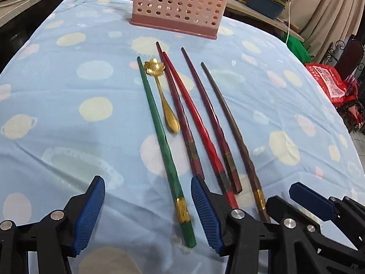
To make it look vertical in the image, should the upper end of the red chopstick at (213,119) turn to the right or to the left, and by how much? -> turn it right by 21°
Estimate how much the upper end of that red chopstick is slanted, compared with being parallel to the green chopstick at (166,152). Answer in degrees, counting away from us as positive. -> 3
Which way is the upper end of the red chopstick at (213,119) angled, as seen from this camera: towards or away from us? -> away
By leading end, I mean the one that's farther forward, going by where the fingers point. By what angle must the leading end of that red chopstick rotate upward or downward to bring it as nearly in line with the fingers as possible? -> turn it down by 37°
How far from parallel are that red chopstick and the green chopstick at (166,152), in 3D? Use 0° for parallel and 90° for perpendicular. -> 6°
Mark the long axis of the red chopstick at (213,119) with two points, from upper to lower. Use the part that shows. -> (181,47) and (238,193)
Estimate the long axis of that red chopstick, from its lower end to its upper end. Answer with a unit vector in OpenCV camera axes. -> x=-0.20, y=-0.82, z=0.54
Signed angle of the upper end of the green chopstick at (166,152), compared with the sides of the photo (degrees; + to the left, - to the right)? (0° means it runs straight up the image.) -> 16
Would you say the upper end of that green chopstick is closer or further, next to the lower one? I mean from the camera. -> further
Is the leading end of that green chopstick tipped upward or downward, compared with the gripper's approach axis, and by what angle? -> up by 38°
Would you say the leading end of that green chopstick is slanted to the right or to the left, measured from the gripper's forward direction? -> left
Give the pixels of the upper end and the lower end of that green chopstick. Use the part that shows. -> (138,57) and (191,247)
